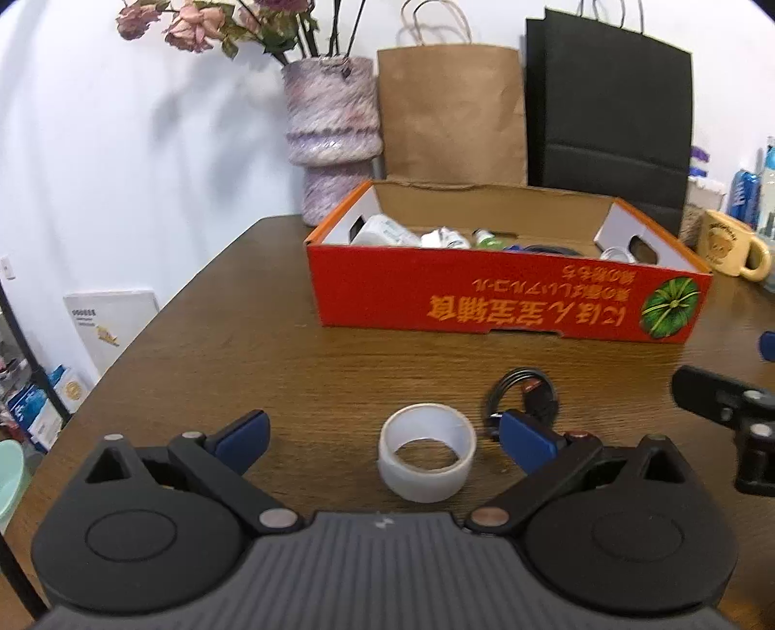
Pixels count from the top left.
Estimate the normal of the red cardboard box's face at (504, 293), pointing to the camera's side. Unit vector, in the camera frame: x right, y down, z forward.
(-0.15, 0.59, -0.80)
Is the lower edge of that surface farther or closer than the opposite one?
Farther
